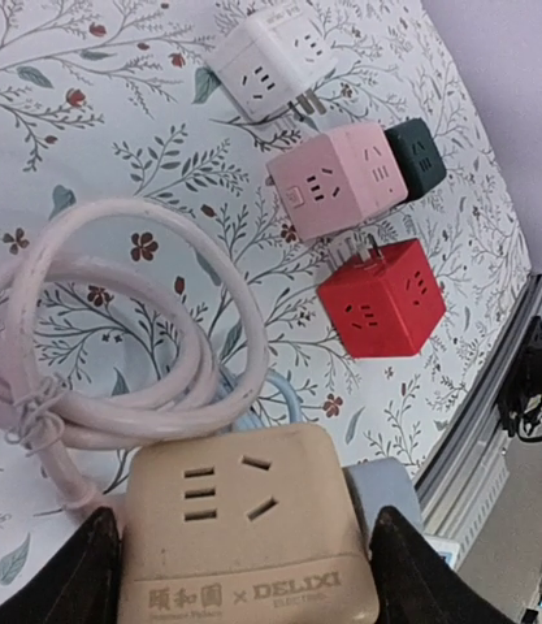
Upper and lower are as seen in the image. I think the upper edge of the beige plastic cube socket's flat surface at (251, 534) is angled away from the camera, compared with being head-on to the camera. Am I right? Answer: Yes
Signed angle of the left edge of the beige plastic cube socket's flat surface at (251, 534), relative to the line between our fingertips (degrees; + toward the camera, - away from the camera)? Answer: -6
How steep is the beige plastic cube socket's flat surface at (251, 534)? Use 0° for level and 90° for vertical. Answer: 60 degrees
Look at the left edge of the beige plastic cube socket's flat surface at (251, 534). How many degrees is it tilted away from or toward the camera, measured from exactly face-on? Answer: 6 degrees away
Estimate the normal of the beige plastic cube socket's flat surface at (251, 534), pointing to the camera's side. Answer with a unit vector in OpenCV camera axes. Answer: x=-0.07, y=-0.79, z=-0.61
